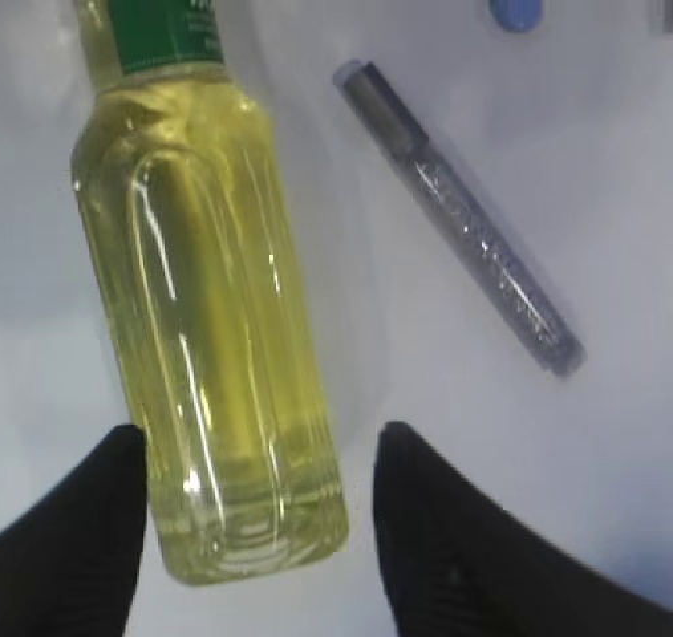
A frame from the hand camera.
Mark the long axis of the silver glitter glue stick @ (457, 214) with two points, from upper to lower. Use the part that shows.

(348, 62) and (573, 372)

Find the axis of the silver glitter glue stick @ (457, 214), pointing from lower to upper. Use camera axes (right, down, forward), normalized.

[-0.59, -0.78, -0.22]

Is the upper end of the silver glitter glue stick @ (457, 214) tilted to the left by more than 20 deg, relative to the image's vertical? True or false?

true

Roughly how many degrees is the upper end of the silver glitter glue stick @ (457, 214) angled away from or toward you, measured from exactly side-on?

toward me by 13 deg

